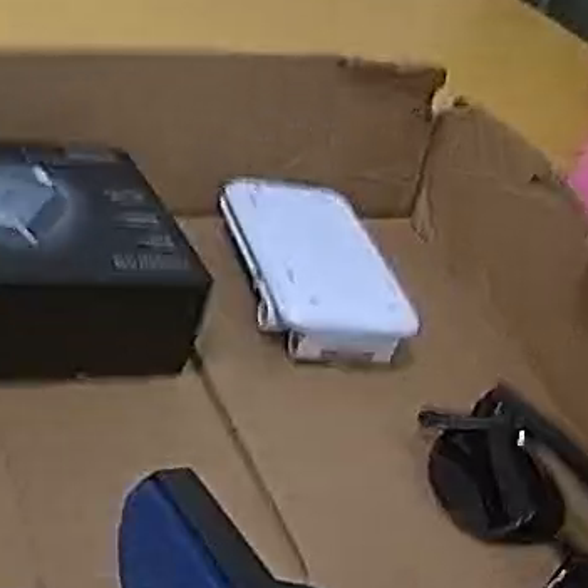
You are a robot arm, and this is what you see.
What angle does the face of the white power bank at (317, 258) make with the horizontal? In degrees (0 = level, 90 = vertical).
2°.

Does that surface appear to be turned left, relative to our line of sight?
No.

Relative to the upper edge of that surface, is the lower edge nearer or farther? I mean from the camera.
Nearer.

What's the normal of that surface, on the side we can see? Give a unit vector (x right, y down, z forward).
x=0.29, y=-0.80, z=-0.53

